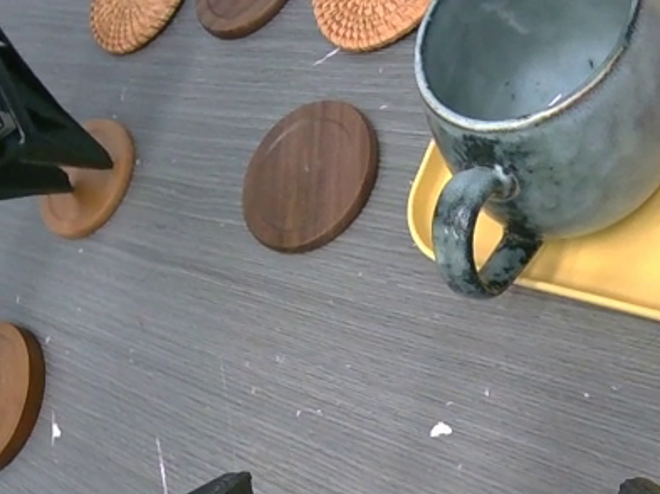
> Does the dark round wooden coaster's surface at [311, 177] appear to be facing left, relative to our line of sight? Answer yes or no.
yes
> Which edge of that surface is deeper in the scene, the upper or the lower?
upper
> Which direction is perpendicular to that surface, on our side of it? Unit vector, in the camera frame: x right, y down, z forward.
[-0.58, -0.39, -0.71]
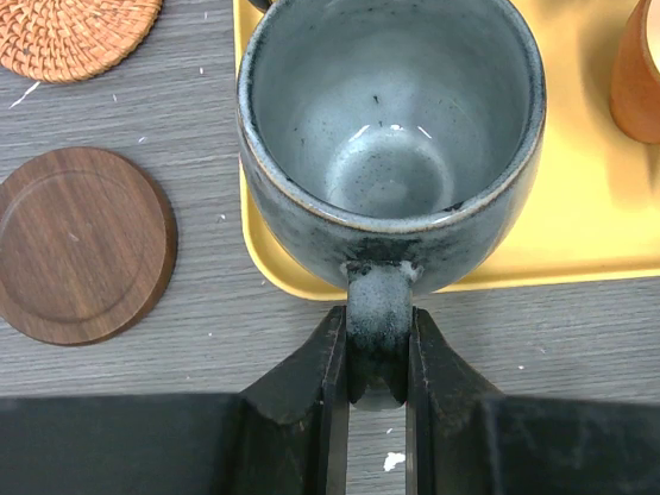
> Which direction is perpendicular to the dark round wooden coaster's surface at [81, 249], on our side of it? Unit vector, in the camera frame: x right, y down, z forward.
[-0.16, -0.11, -0.98]
